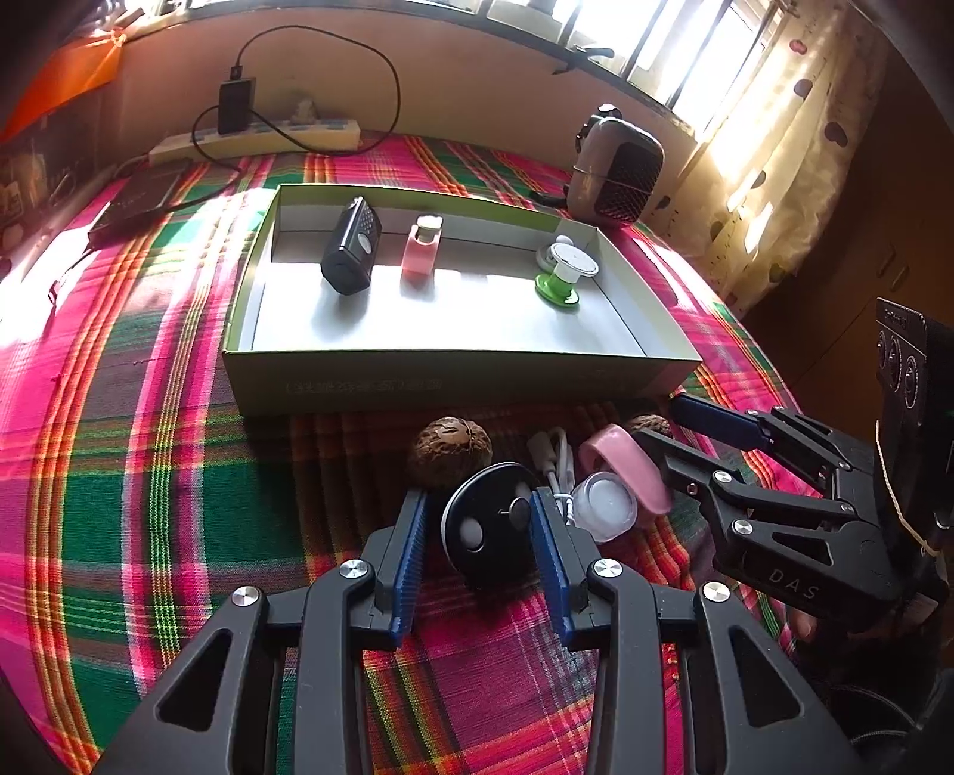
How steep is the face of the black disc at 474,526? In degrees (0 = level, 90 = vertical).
22 degrees
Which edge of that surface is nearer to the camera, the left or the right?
left
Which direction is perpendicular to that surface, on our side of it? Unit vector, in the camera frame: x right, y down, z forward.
[0.44, -0.27, -0.85]
